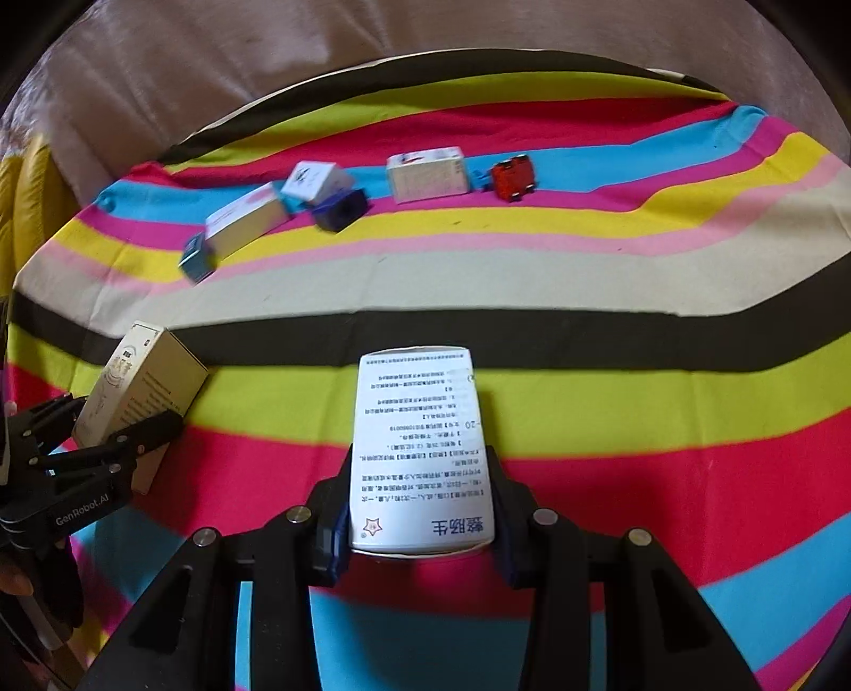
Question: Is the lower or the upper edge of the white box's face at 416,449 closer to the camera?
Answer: the lower edge

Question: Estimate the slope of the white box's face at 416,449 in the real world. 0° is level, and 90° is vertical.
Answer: 8 degrees

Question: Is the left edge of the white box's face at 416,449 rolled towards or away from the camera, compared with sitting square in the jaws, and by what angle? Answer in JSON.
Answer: {"direction": "away", "degrees": 2}

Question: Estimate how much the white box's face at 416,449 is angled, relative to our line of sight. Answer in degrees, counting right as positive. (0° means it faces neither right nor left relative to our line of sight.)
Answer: -3

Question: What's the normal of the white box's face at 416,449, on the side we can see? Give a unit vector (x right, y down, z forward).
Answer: [-0.03, -0.61, -0.79]

